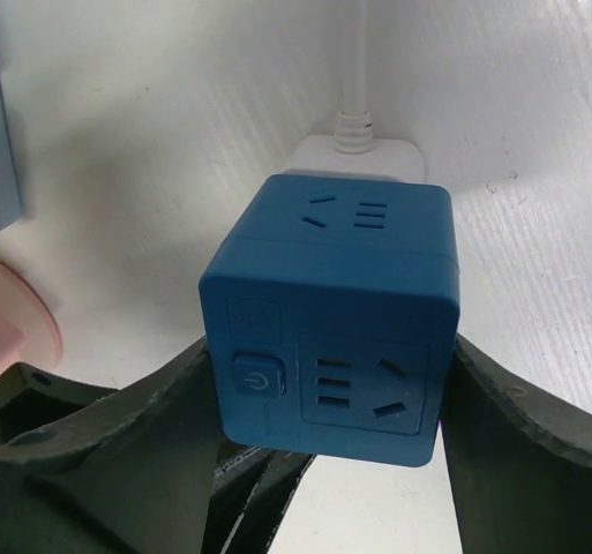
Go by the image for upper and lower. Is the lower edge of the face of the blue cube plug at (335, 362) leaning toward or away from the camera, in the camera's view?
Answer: away
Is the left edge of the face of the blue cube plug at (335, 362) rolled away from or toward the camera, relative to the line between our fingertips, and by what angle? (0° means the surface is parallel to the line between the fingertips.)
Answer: away by 7°
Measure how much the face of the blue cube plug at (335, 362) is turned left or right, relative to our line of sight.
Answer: left by 10°
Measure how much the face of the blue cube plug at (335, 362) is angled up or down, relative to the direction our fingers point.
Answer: up by 18°
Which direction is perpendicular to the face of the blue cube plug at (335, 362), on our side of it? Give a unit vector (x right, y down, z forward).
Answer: x=-0.19, y=0.52, z=-0.83
